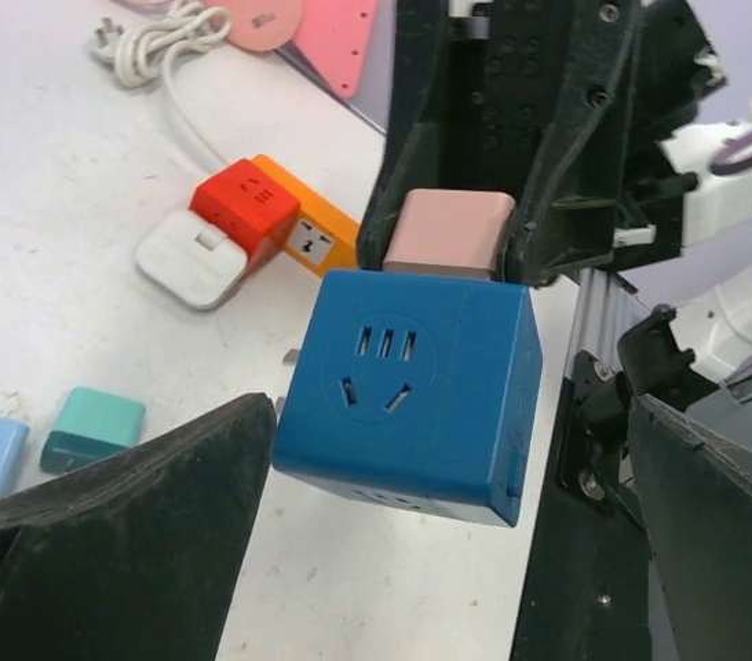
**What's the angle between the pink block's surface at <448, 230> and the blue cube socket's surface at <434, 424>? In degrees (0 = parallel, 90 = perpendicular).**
4 degrees.

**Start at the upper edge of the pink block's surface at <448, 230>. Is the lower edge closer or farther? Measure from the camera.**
Closer.

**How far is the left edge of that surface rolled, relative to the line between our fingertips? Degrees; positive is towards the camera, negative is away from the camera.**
-9

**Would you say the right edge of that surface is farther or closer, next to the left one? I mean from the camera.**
Closer.

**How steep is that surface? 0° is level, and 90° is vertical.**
45 degrees.

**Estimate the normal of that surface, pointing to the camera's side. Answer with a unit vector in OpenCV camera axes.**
[-0.30, -0.48, -0.82]

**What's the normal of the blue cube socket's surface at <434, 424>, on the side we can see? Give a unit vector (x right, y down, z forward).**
[-0.31, -0.41, -0.86]

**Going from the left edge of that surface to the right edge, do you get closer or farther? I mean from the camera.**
Closer.

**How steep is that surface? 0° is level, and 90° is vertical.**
47 degrees.

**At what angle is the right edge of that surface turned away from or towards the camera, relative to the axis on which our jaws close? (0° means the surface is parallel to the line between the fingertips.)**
Towards by 10 degrees.

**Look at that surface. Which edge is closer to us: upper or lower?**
Lower.

